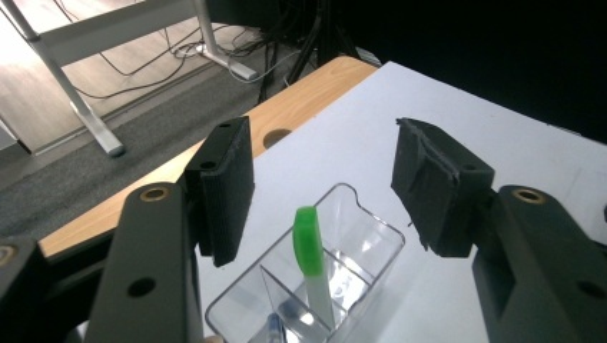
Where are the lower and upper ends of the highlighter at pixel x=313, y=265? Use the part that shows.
x=329, y=329 and x=298, y=208
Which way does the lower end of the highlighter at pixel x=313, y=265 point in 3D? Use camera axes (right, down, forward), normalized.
x=0.20, y=0.88, z=0.43
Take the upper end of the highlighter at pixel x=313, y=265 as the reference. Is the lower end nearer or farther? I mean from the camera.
Farther.
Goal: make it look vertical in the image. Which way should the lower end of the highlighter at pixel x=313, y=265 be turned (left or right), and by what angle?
Turn it 14° left.
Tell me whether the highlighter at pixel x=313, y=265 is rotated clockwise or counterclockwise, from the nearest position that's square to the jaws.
Counterclockwise.
